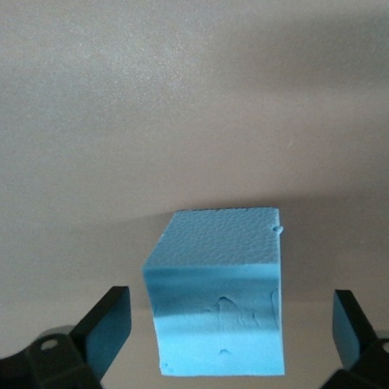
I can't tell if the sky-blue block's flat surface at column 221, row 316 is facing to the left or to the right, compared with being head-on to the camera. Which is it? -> Left.
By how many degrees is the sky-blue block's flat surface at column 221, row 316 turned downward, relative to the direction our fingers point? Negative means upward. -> 13
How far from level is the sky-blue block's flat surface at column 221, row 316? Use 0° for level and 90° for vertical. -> 1°.
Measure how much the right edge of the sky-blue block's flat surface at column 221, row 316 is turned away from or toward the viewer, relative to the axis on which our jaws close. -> 4° toward.
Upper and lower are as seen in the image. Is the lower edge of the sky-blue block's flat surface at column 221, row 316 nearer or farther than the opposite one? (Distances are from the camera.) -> Farther.
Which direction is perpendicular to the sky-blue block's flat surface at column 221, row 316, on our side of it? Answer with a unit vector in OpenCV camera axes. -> [-0.22, 0.35, -0.91]
